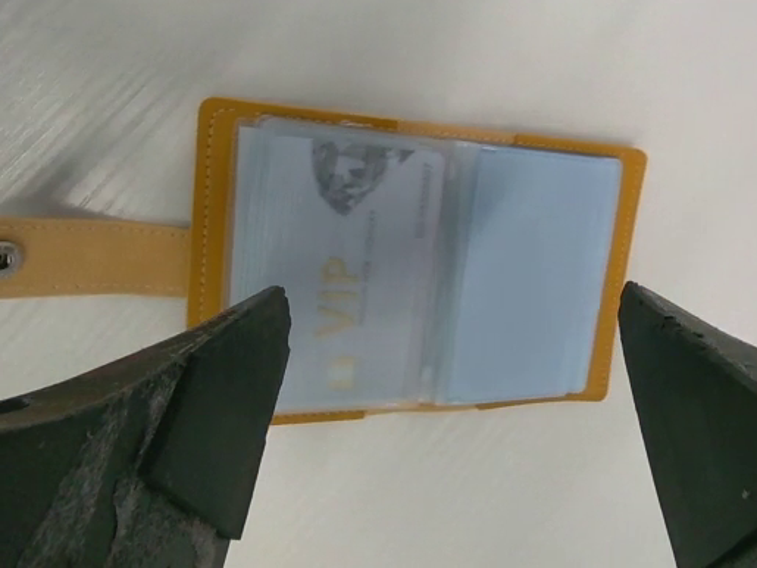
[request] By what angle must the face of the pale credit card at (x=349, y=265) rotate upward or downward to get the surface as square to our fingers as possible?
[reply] turn it down by 39°
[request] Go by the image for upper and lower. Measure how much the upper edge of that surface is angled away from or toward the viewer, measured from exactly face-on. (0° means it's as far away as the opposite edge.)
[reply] toward by 15°
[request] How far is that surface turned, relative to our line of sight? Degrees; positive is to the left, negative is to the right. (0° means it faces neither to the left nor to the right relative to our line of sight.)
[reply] -11
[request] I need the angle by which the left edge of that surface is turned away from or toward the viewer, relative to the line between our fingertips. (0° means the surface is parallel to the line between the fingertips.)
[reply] toward by 22°
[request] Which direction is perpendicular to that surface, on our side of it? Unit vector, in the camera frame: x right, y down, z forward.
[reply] [0.24, 0.28, -0.93]
